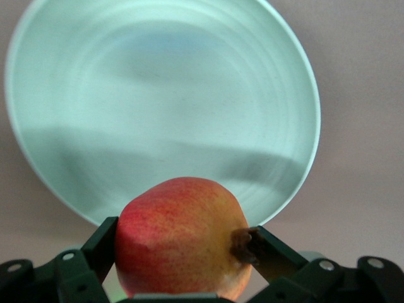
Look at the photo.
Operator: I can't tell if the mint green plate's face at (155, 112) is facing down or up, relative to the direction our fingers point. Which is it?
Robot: Down.
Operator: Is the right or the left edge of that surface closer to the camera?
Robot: Right.
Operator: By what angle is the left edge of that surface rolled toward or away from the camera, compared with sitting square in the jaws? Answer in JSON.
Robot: {"direction": "away", "degrees": 5}
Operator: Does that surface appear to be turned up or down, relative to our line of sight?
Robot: Down.
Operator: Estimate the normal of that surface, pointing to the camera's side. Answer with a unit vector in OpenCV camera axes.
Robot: x=-0.08, y=0.43, z=-0.90
